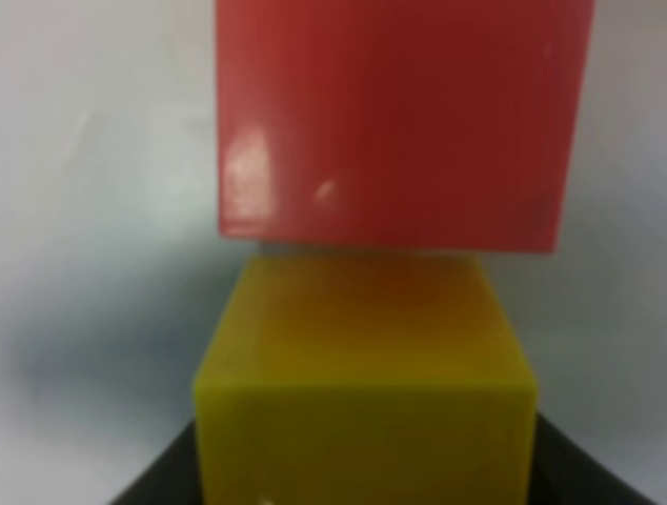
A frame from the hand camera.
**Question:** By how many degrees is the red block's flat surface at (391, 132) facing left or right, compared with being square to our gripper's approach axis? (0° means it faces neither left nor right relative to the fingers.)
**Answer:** 2° left

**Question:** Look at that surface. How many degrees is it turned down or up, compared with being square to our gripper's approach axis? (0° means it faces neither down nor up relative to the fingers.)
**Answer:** 9° up

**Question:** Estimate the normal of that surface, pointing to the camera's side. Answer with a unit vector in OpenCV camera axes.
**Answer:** x=-0.02, y=0.23, z=-0.97

